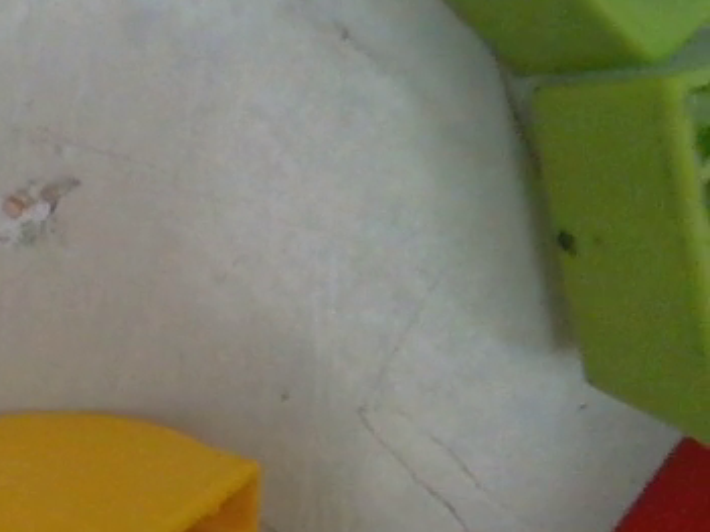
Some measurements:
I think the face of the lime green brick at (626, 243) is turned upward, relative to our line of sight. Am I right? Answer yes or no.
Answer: no
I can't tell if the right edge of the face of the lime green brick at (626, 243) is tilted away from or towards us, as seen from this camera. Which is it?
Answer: towards us
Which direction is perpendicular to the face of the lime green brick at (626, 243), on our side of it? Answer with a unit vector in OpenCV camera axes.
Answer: (-0.90, 0.30, -0.32)
